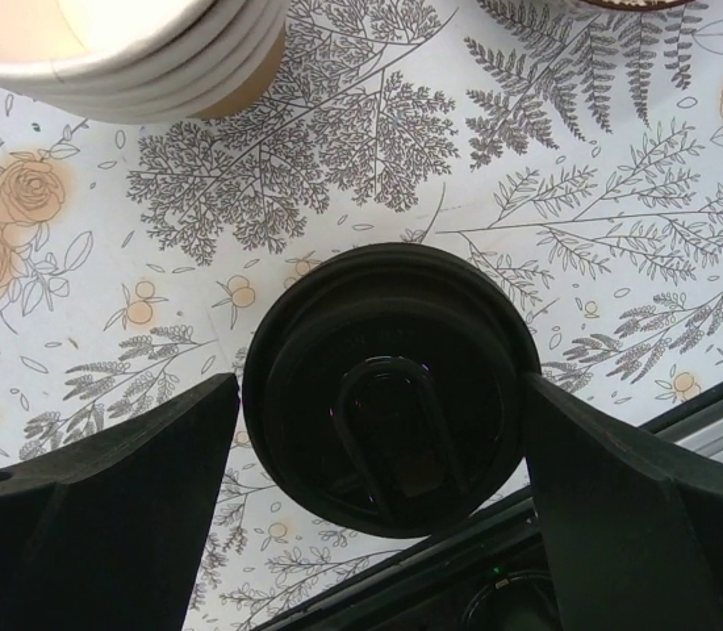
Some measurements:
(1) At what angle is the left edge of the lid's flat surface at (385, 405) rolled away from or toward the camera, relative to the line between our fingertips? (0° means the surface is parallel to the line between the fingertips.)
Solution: 1 degree toward
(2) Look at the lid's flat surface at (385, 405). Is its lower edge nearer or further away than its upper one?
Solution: further away
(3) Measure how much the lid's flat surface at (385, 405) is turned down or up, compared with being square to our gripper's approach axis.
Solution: 28 degrees up
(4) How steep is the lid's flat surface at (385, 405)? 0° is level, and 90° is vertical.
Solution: 10 degrees
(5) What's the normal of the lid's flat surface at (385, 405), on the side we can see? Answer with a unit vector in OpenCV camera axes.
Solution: x=-0.03, y=0.37, z=-0.93
